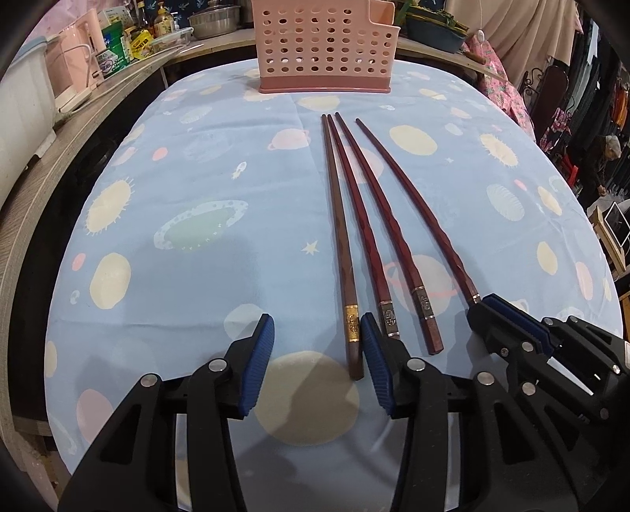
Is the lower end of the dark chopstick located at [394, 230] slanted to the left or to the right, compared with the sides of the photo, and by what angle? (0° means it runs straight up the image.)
to the right by 23°
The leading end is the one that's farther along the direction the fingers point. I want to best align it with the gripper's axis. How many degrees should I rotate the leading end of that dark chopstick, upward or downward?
turn it downward by 46°
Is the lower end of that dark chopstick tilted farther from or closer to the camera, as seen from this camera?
closer to the camera
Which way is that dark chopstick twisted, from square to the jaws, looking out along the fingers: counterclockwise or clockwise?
counterclockwise
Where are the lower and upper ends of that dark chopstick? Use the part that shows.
[437, 353] and [336, 112]
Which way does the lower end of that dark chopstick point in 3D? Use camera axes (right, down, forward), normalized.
(0.18, 0.86, -0.47)
